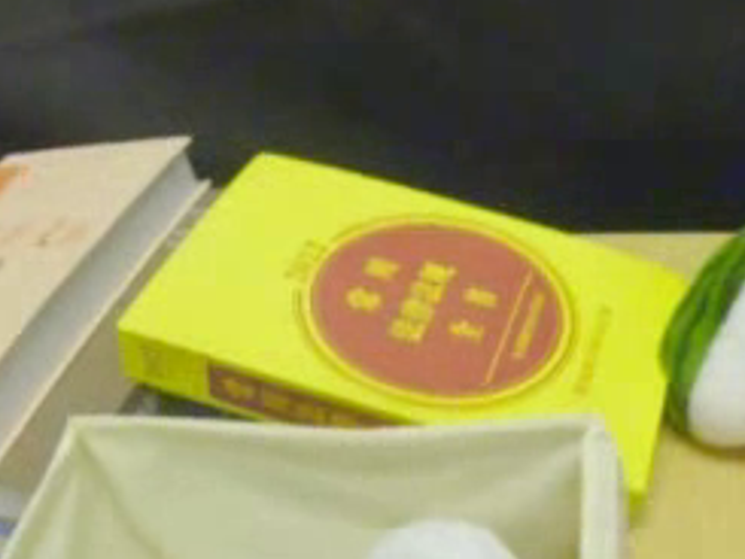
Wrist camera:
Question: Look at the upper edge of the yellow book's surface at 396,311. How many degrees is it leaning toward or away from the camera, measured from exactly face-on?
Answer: 44 degrees away

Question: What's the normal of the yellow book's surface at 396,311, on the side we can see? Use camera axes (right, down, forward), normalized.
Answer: (0.09, -0.72, -0.69)

